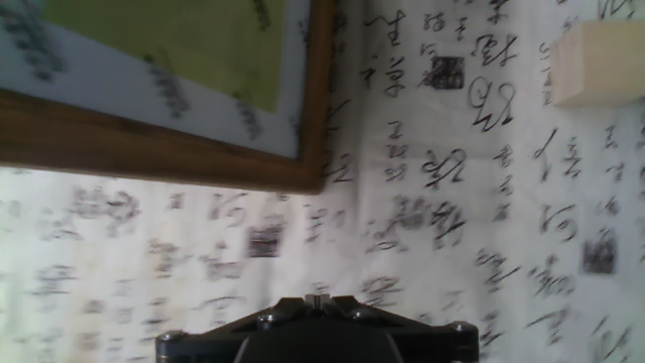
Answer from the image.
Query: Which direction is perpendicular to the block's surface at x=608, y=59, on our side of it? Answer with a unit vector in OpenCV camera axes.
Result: (-0.11, -0.05, -0.99)
